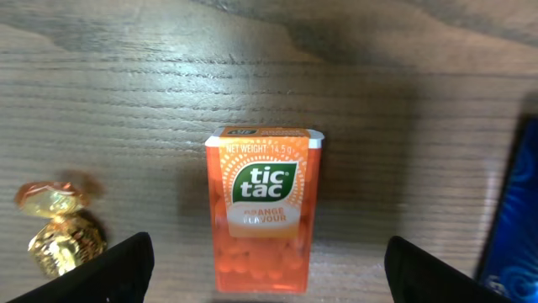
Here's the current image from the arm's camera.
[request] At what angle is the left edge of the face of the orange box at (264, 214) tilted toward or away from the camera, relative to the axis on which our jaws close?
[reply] toward by 3 degrees
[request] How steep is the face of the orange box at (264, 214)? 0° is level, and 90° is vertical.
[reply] 0 degrees
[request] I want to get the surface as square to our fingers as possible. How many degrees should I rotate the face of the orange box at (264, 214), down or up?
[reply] turn it down by 11 degrees
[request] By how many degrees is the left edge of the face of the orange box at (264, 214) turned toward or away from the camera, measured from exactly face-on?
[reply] 0 degrees
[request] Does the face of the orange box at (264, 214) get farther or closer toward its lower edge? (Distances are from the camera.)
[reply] farther
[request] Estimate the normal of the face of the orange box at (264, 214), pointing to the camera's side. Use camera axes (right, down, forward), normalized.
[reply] (0.01, 0.27, -0.96)
